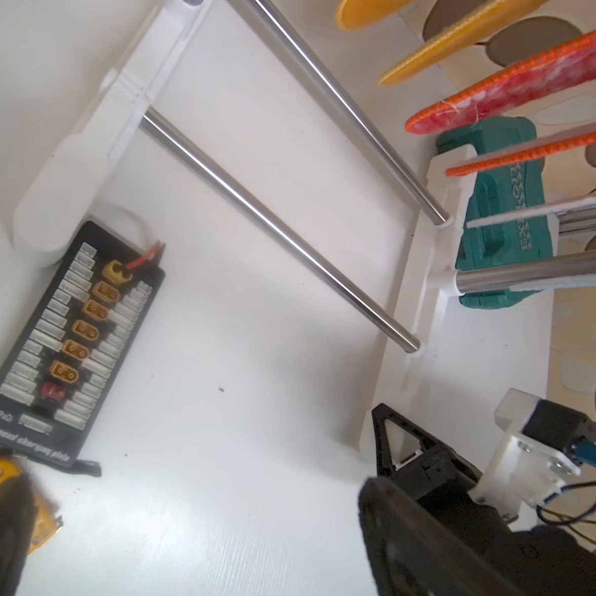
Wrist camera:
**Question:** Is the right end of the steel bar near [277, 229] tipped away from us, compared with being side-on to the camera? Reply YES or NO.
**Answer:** YES

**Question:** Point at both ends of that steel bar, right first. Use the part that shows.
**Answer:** [417, 349] and [144, 115]

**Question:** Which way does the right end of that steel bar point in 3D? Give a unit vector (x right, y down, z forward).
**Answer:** (0.66, 0.50, 0.55)

